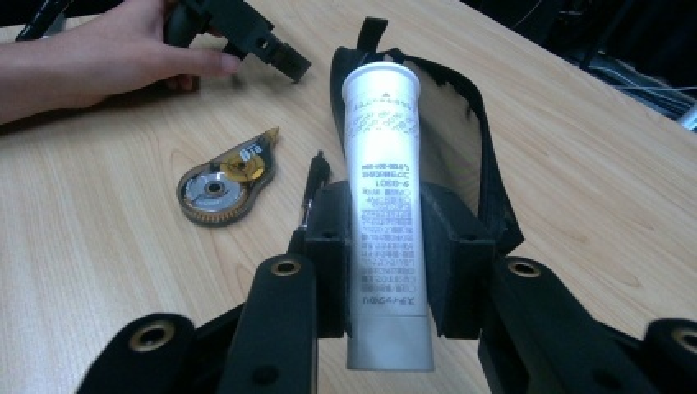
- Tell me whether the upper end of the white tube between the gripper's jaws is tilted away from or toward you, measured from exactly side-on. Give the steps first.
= Ends: upper (381, 62); lower (387, 370)
Axis, lower to upper (right, down, forward): x=0.02, y=-0.94, z=0.35
Result: Away from me.
